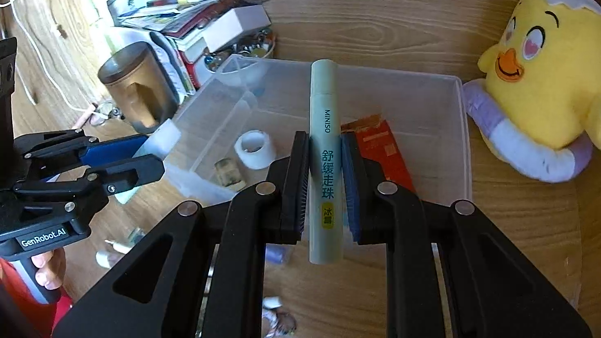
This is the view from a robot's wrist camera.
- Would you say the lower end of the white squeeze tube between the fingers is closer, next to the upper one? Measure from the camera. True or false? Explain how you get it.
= Ends: lower (323, 264); upper (326, 59)
Axis, upper to lower (right, down, forward): (-0.05, 0.97, -0.22)
Result: true
